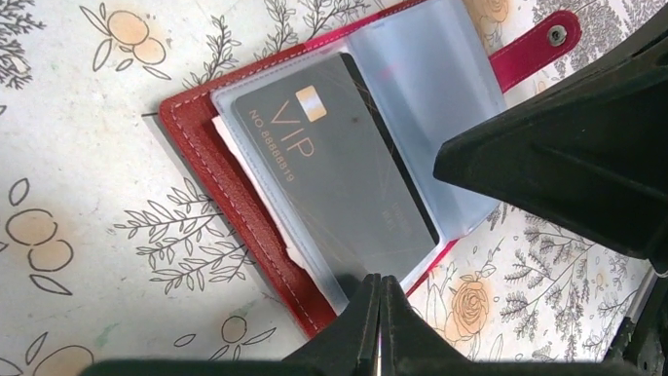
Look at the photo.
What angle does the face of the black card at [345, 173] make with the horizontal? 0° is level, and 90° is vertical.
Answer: 1°
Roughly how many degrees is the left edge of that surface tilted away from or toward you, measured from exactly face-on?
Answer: toward me by 35°
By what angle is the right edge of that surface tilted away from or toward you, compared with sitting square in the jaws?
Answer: away from me by 40°
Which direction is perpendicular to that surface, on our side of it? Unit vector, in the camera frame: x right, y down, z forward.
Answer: [0.54, -0.16, -0.83]
